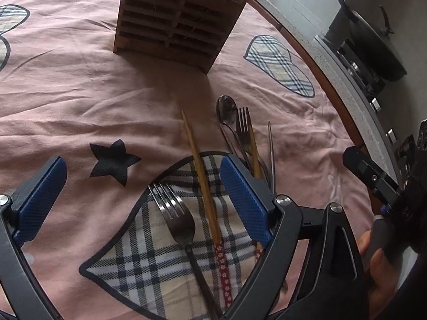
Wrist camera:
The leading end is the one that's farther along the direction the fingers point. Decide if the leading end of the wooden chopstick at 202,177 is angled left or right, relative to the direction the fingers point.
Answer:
left
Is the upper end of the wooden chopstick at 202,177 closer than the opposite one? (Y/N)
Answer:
N
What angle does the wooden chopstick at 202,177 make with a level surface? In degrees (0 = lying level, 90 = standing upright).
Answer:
0 deg
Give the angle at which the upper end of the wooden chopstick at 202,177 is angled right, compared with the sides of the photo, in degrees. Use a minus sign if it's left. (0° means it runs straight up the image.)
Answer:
-15
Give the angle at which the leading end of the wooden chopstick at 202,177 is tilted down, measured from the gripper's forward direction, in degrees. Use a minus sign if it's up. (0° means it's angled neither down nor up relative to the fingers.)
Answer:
-37
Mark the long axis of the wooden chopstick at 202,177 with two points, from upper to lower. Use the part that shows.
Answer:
182,110 and 218,244
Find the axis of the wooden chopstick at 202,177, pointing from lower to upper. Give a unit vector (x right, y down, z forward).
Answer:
x=-0.30, y=-0.91, z=0.28
